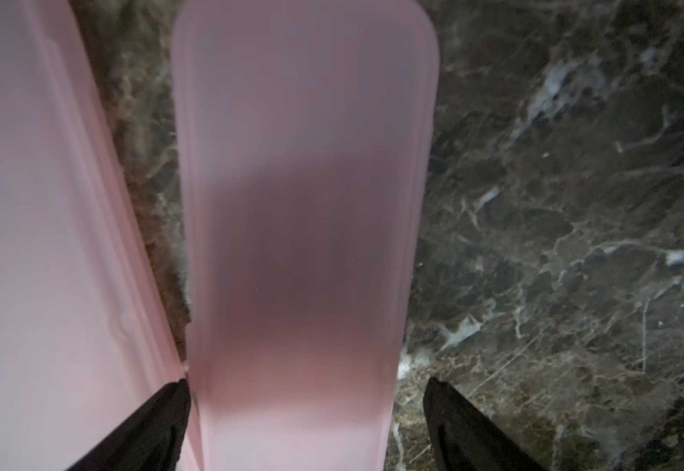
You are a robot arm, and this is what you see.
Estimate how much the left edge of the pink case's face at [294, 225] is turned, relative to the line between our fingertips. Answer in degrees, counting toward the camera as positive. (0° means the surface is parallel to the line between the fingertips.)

4

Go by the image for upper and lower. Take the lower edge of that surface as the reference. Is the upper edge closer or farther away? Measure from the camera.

closer

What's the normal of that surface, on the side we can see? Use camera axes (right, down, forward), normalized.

[0.19, 0.25, -0.95]

